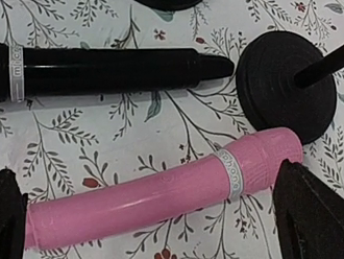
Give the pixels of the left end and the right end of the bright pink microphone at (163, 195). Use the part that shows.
(21, 231) and (299, 141)
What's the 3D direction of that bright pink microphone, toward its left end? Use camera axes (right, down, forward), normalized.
[-0.91, 0.27, -0.32]
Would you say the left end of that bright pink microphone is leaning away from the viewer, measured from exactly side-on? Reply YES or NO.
NO
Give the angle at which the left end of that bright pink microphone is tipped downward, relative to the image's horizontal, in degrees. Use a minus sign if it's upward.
18
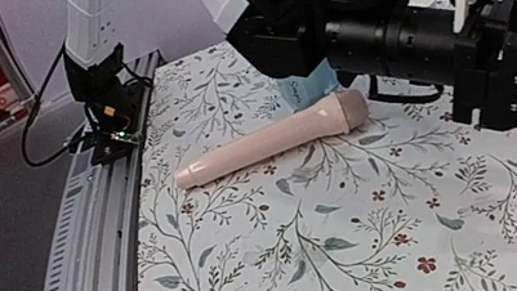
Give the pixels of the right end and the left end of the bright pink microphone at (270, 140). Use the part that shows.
(366, 102) and (176, 182)
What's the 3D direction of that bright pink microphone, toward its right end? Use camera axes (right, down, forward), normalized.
[0.91, -0.38, -0.16]
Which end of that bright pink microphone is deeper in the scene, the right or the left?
The left end
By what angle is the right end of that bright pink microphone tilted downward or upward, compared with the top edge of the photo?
23° upward
